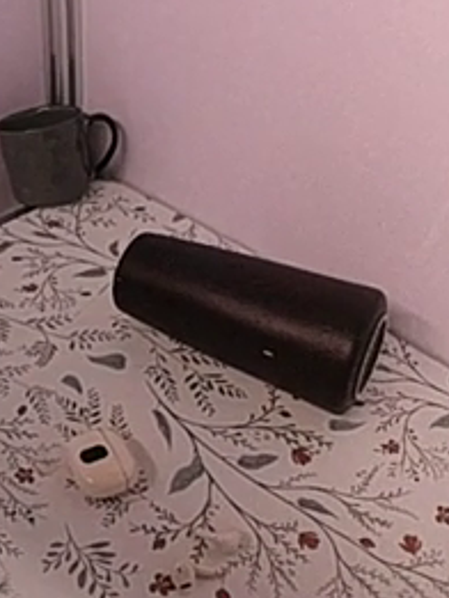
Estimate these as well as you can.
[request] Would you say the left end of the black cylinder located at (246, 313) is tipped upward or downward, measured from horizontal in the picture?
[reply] up
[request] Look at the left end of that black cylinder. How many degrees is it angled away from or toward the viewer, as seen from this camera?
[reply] 22° away
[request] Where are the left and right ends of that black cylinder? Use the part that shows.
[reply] (118, 266) and (374, 361)
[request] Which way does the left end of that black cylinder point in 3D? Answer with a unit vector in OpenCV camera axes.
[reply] [-0.86, -0.31, 0.40]
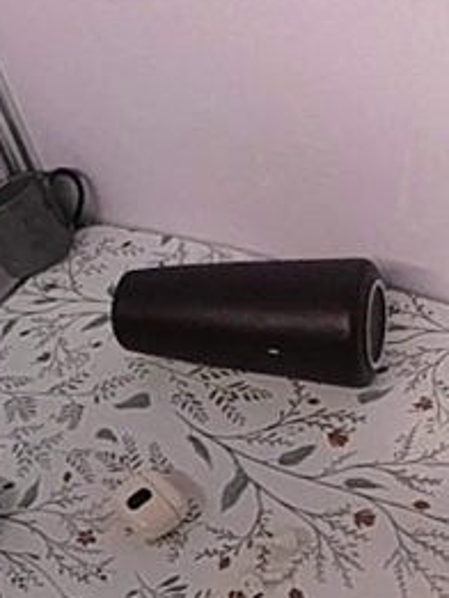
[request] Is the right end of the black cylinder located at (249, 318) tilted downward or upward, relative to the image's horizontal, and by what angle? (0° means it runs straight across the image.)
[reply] 5° down
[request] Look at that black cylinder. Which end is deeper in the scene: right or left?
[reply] left
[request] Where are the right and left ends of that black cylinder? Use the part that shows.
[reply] (386, 332) and (113, 308)
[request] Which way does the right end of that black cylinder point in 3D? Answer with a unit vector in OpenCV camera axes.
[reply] [0.89, 0.05, -0.45]
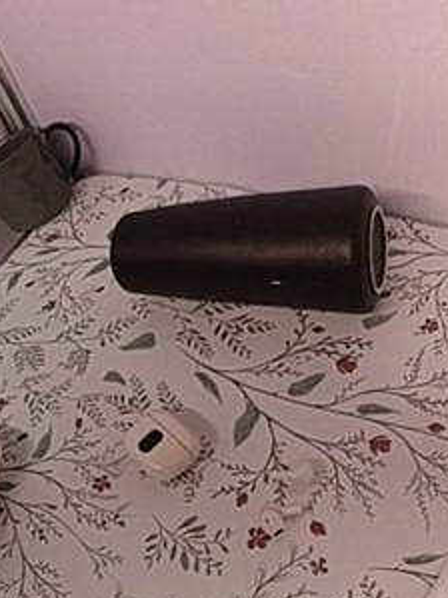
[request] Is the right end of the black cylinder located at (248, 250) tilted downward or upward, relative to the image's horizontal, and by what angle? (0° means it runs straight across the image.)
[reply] 1° up
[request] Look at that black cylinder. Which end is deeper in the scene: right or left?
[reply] left
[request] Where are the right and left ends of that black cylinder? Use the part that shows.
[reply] (385, 251) and (112, 254)
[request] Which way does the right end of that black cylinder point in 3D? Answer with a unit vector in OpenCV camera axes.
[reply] [0.89, 0.01, -0.45]
